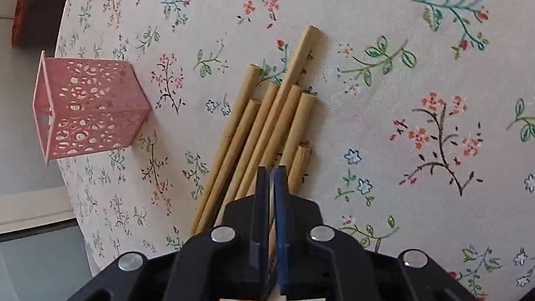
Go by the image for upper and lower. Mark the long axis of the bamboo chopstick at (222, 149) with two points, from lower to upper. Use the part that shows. (191, 234) and (255, 65)
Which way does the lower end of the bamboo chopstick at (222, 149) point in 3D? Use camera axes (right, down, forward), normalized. [-0.37, 0.82, 0.44]
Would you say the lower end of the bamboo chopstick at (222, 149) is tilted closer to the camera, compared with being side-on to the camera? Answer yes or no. No.
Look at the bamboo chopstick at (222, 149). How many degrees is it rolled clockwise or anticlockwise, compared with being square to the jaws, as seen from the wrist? 22 degrees clockwise.
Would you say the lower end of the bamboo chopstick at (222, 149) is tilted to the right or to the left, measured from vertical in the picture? To the left.
